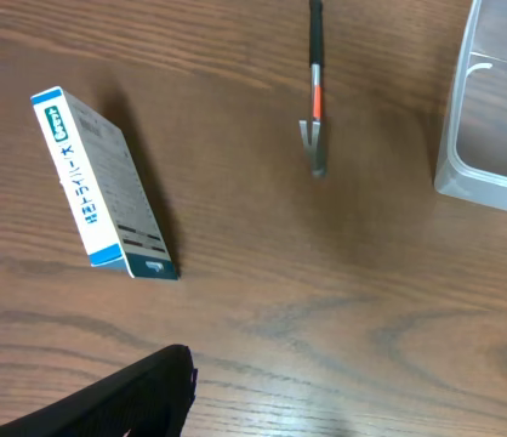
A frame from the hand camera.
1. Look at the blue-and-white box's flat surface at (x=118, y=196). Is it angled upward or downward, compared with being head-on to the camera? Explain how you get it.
Normal (right, down, forward): [0.89, -0.43, -0.16]
Result: up
